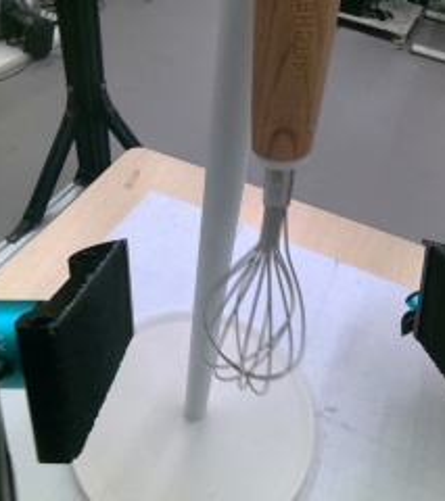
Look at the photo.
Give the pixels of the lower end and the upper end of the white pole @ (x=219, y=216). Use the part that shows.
(x=193, y=420) and (x=246, y=0)
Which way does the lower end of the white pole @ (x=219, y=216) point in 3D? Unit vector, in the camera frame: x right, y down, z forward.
(-0.10, 0.69, 0.71)
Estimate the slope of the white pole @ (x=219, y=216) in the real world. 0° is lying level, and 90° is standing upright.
87°.
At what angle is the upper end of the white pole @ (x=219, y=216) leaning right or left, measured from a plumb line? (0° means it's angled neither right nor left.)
3° left.
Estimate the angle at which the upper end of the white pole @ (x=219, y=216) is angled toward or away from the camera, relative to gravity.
2° toward.
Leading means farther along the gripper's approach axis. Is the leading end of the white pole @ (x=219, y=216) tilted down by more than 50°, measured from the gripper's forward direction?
Yes.
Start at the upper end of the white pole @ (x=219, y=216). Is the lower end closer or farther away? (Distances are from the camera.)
Farther away.
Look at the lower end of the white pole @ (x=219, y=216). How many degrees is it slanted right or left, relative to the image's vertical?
7° left.
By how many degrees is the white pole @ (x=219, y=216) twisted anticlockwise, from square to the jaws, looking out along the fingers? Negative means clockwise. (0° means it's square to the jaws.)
-8
